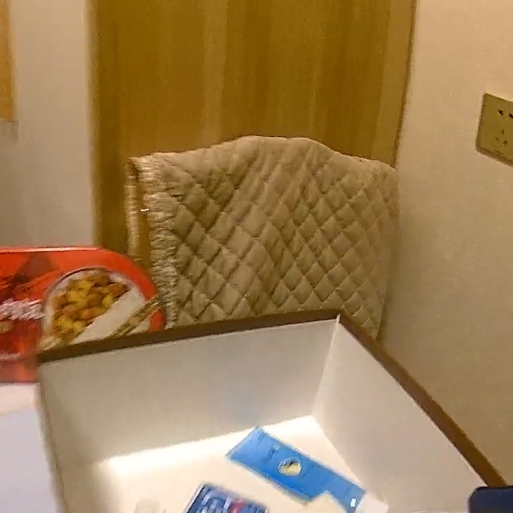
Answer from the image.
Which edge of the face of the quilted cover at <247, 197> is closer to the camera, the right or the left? Left
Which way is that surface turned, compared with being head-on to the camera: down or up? Down
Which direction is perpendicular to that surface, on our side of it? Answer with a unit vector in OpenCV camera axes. x=0.61, y=0.24, z=-0.75
